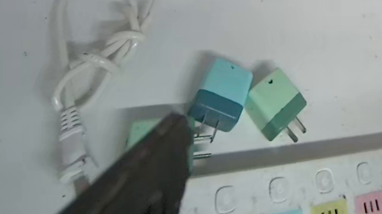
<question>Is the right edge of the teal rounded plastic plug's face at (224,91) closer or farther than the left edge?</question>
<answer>farther</answer>
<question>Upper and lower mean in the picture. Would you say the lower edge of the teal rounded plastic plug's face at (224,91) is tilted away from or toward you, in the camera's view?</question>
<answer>toward me</answer>
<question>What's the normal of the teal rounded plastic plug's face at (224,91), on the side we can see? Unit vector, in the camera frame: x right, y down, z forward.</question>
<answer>[0.25, -0.37, -0.89]</answer>
